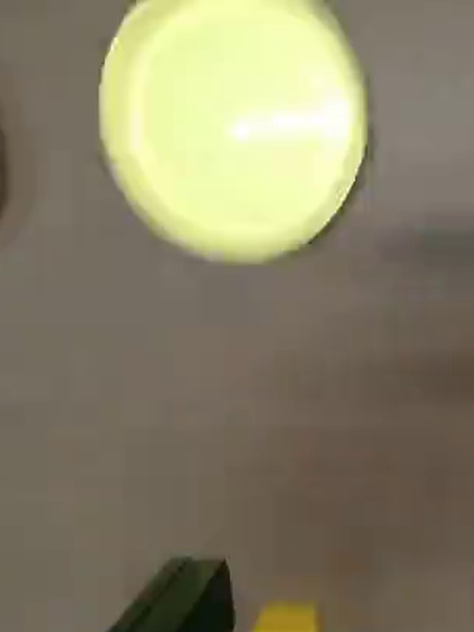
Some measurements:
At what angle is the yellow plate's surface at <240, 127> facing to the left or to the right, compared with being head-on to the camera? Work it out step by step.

Normal (right, down, forward): x=-0.33, y=0.22, z=-0.92
Result: 19° to the left

